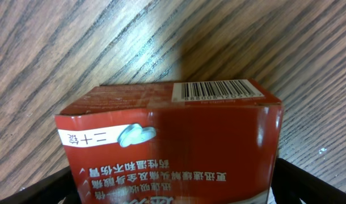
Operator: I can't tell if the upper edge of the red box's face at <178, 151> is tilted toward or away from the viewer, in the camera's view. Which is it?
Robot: Toward
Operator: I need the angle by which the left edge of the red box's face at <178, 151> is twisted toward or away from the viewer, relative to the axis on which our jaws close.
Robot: 0°
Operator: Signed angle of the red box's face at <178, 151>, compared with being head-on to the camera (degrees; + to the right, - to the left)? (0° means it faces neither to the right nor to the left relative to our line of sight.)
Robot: -1
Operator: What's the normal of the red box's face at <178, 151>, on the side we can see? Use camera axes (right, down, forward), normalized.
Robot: [-0.04, 0.32, -0.95]
